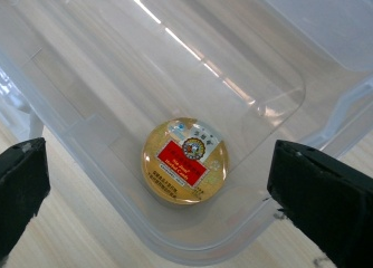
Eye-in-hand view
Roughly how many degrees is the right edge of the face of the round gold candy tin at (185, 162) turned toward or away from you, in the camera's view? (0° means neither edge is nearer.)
Away by 7 degrees
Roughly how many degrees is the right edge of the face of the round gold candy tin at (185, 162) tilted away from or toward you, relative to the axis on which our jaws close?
Toward by 5 degrees
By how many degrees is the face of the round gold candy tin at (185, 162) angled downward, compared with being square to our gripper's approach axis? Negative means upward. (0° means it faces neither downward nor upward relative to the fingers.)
-25
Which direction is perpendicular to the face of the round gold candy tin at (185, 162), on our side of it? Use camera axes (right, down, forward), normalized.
x=0.12, y=-0.13, z=-0.98
